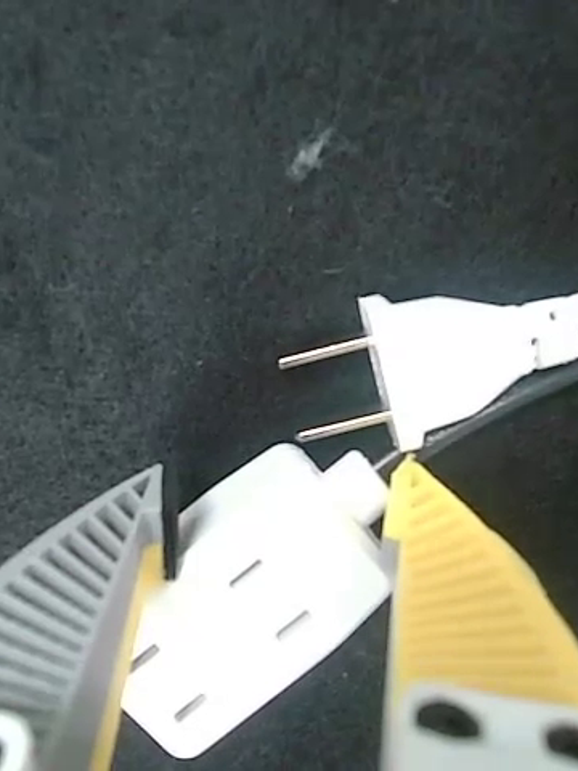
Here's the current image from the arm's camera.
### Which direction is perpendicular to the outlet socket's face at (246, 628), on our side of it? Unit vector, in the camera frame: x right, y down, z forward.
x=0.05, y=0.18, z=-0.98

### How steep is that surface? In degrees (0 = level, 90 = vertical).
6 degrees.

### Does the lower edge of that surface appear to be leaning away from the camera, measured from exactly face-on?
Yes.

